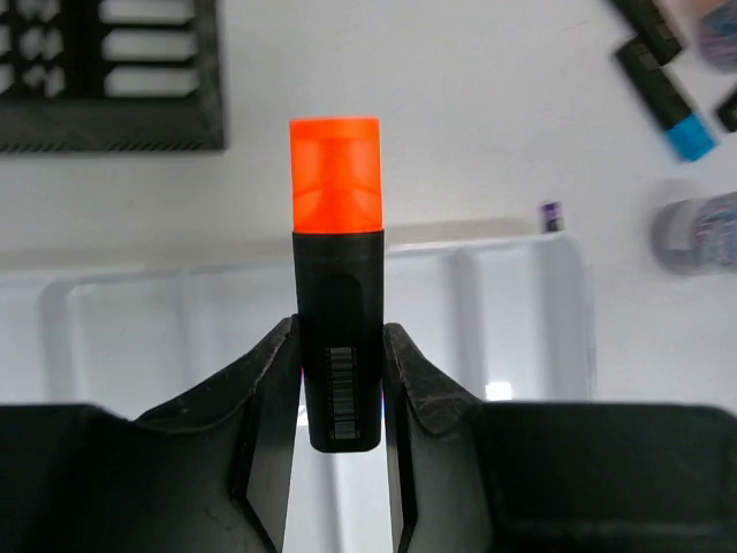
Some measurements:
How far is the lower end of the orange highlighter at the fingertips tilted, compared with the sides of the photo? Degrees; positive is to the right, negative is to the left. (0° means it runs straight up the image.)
3
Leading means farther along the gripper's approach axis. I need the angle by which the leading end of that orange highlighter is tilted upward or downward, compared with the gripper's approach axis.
56° up.
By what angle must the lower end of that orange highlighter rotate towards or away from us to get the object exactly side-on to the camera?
Turn it 19° towards us.
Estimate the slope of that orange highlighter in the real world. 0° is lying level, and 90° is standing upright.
16°.
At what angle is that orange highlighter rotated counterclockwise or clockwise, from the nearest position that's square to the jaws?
2° CCW.
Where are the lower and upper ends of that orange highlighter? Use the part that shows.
(x=346, y=452) and (x=330, y=119)
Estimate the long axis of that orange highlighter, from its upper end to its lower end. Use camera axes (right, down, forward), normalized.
[0.03, 0.96, 0.27]
